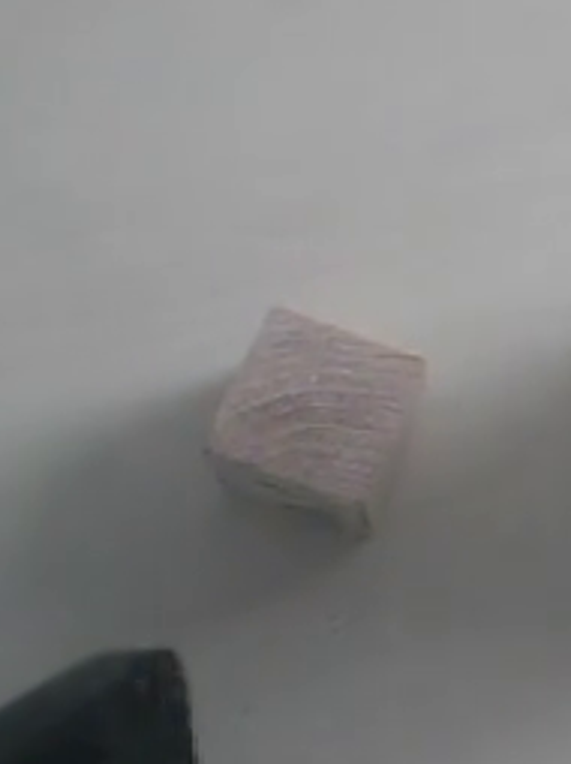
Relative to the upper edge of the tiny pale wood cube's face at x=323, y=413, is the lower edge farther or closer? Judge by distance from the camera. Closer.
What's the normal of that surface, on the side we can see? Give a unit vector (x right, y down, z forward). x=-0.09, y=-0.27, z=-0.96
